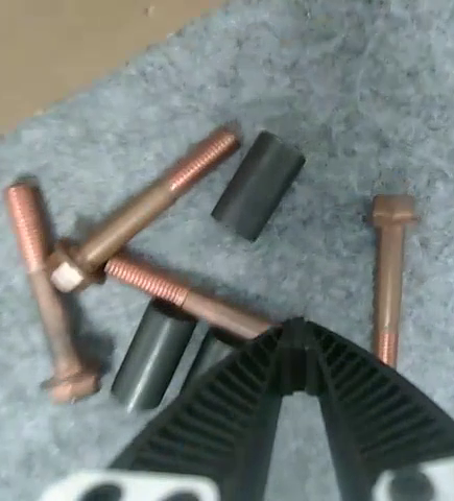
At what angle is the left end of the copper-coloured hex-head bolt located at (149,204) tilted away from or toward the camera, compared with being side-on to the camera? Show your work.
Ends: left (54,285); right (235,131)
Axis, right to left (right, down, forward): (-0.74, 0.67, 0.06)
Result: away by 7°
